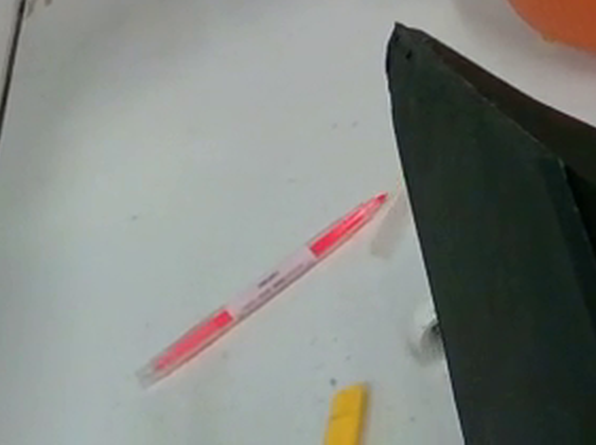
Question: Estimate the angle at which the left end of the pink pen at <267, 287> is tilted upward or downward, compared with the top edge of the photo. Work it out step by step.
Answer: Ends: left <141, 382>; right <387, 196>
Result: 37 degrees down.

